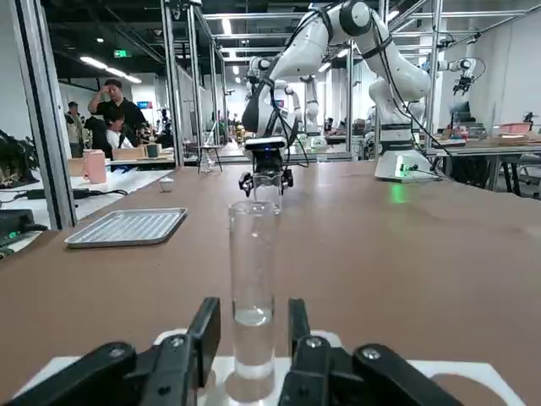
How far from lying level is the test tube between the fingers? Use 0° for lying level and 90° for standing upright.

82 degrees

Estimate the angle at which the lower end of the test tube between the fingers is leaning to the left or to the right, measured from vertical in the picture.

0 degrees

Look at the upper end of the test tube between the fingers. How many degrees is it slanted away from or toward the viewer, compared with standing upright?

7 degrees away

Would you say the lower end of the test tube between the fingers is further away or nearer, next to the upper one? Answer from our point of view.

further away

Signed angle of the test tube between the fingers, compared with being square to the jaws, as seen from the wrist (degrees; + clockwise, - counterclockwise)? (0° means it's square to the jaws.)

1

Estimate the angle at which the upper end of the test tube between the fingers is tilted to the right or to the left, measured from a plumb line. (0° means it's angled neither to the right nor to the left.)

3 degrees right

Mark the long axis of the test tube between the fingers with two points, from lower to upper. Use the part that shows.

(x=252, y=379) and (x=253, y=200)

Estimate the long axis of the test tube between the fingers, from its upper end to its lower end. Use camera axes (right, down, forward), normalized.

[-0.01, 1.00, 0.10]

